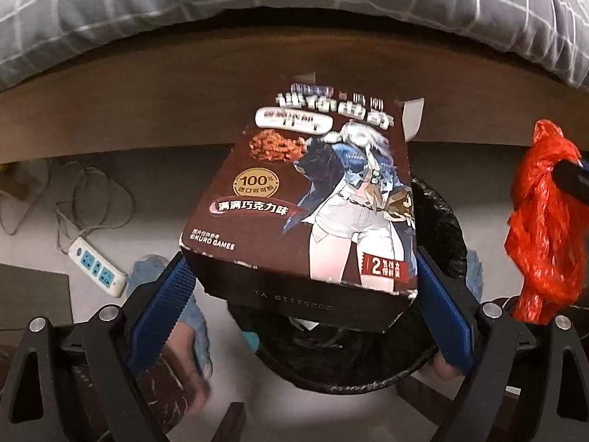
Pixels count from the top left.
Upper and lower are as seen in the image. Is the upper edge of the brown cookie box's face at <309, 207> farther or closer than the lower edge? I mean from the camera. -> Farther.
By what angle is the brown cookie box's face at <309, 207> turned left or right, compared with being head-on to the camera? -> Right by 7°.
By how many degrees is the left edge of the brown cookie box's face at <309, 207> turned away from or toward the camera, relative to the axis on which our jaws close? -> Toward by 3°.
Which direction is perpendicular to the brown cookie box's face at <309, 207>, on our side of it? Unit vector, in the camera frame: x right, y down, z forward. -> x=0.05, y=-0.60, z=-0.80
